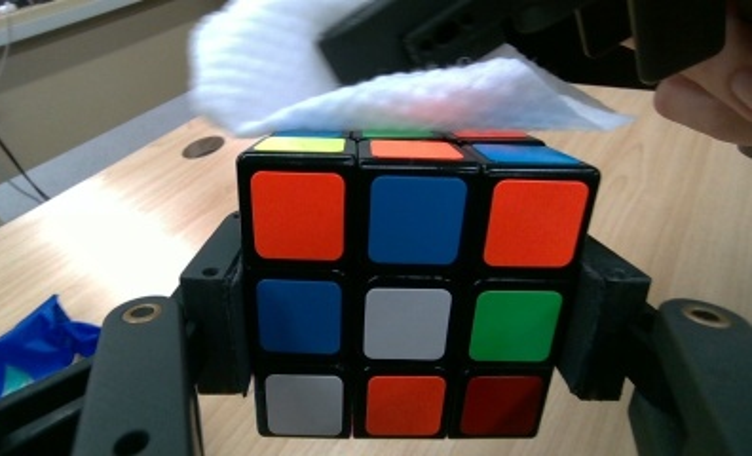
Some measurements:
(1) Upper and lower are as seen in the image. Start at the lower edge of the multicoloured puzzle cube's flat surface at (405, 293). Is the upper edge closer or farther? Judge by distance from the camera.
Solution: closer
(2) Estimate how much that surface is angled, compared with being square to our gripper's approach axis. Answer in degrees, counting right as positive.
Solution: -2
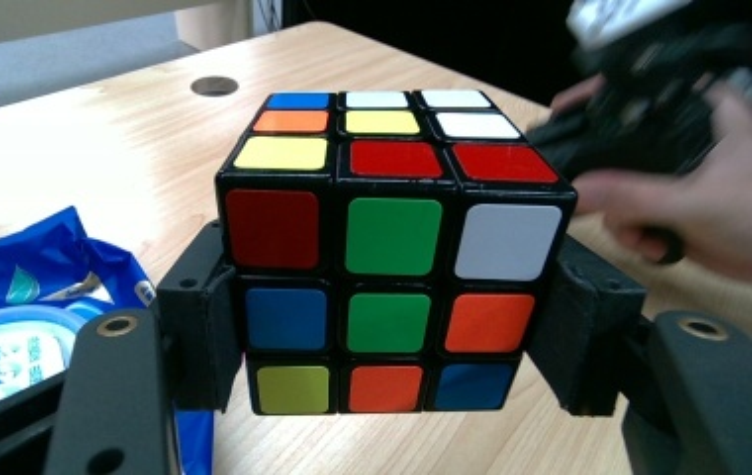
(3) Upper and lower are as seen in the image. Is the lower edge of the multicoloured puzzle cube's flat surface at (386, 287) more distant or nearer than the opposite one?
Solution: more distant
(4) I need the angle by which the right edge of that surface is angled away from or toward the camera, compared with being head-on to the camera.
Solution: 6 deg away
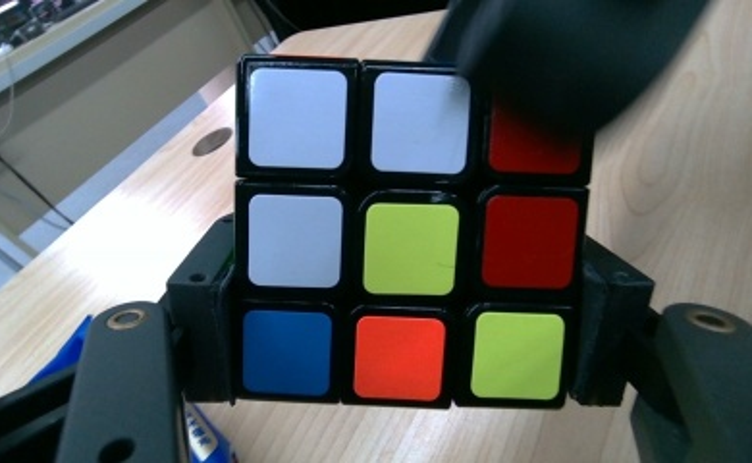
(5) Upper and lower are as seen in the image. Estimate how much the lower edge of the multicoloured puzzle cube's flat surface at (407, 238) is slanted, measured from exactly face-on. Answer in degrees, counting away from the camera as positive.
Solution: 7
